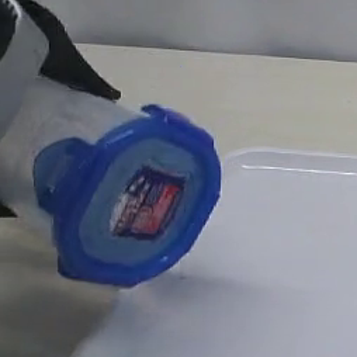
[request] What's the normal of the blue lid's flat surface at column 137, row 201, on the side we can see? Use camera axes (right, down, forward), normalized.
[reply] x=0.61, y=0.41, z=-0.68
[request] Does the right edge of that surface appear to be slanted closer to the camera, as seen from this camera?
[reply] No.
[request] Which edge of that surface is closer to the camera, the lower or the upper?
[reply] Upper.
